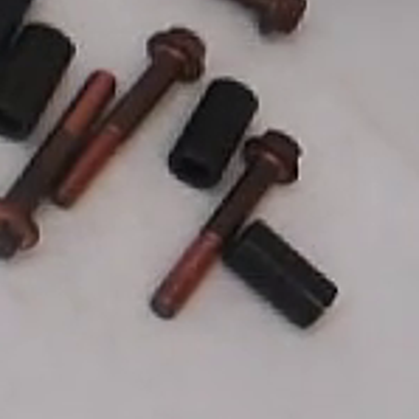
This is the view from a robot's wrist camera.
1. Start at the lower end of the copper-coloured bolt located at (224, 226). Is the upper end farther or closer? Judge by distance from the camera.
Farther.
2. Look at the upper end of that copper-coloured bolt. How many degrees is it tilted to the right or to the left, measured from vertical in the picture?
Right by 36 deg.
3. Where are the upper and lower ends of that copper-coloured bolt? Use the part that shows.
(290, 136) and (158, 315)
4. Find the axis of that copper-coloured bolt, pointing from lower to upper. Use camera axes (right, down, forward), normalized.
x=0.53, y=-0.71, z=0.46
